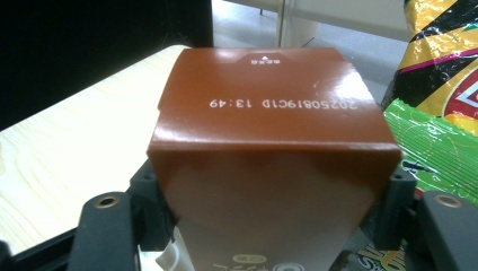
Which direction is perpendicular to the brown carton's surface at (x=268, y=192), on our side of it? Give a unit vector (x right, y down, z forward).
x=-0.01, y=0.67, z=-0.74
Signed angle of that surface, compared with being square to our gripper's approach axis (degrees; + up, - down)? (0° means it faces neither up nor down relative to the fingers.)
-24
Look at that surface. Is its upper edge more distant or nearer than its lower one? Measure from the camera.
Nearer
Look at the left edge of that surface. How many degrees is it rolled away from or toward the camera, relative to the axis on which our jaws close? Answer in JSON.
{"direction": "away", "degrees": 1}
